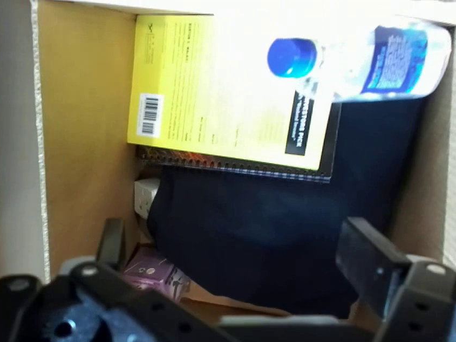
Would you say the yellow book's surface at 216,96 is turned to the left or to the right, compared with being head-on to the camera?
Left.

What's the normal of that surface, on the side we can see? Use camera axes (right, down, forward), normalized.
[-0.19, 0.12, -0.97]

